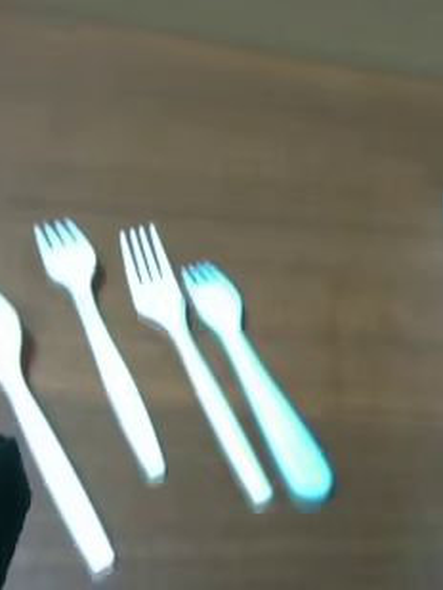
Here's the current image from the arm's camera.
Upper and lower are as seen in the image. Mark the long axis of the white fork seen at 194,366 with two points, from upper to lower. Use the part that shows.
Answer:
125,230 and 266,505
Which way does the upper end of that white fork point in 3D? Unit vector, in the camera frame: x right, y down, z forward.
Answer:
x=-0.42, y=-0.73, z=0.54
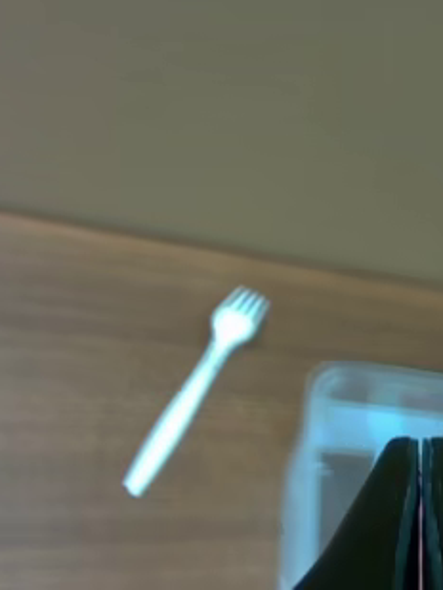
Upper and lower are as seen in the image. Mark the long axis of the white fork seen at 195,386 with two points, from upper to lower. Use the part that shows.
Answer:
254,291 and 129,494
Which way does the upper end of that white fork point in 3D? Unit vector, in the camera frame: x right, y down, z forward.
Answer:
x=0.43, y=-0.69, z=0.58
